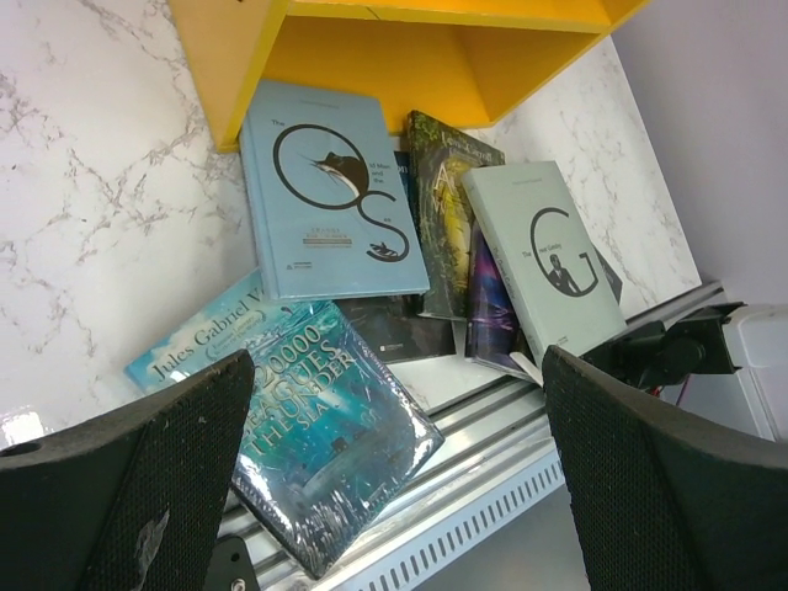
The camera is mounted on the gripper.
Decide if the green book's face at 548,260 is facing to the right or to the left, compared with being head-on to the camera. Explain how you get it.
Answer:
Normal (right, down, forward): [0.51, -0.29, -0.81]
Result: Right.
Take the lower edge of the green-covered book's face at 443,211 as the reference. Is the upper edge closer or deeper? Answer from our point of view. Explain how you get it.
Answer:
Normal (right, down, forward): [0.62, -0.20, -0.76]
Result: Deeper.
